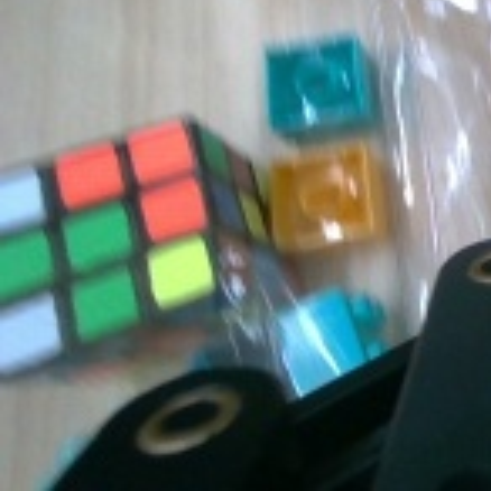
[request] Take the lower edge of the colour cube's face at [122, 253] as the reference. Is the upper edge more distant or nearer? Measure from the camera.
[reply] More distant
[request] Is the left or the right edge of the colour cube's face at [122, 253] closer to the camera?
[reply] Right
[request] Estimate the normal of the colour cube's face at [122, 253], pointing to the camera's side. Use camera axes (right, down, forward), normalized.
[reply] x=-0.40, y=-0.18, z=-0.90
